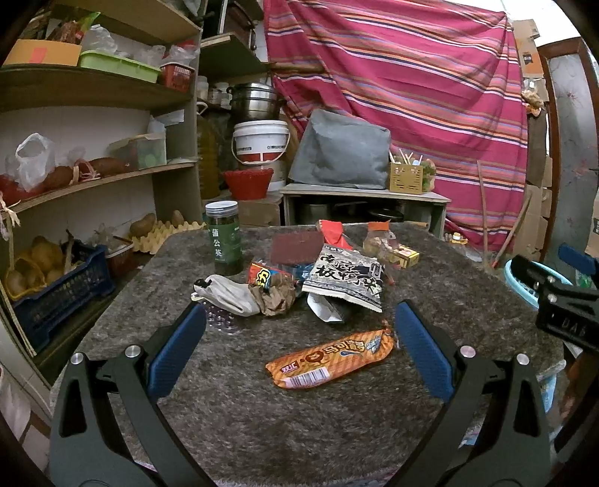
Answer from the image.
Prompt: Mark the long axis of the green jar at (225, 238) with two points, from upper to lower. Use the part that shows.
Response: (221, 200) and (229, 275)

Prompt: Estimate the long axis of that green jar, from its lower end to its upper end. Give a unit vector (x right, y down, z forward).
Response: [-0.02, -0.95, -0.30]

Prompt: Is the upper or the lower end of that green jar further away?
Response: the lower end

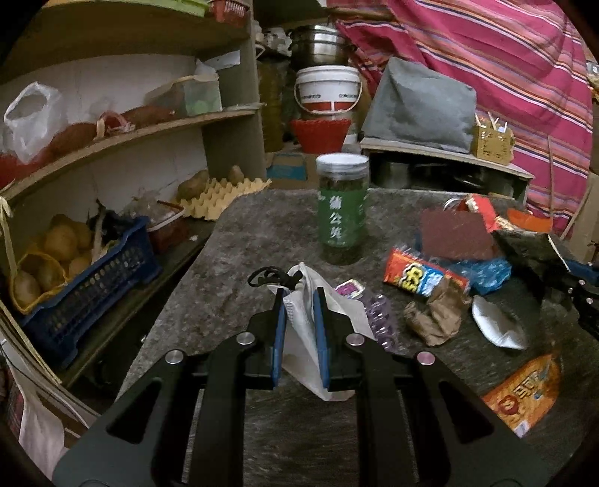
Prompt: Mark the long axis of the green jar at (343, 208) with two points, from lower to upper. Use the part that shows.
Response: (342, 264) and (341, 153)

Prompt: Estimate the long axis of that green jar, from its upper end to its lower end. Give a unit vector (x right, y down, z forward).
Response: [0.08, 0.87, 0.49]

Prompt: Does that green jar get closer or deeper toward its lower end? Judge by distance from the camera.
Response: deeper

